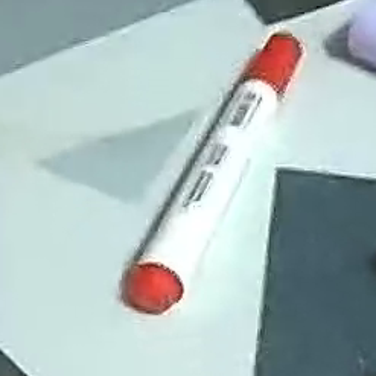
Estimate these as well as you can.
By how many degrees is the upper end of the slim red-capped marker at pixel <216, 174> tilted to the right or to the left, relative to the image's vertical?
Right by 29 deg.
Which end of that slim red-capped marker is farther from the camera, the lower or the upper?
Upper.
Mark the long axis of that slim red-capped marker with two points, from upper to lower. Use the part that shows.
<293, 36> and <140, 312>
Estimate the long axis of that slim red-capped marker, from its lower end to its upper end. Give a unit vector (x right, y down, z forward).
(0.34, -0.60, 0.72)
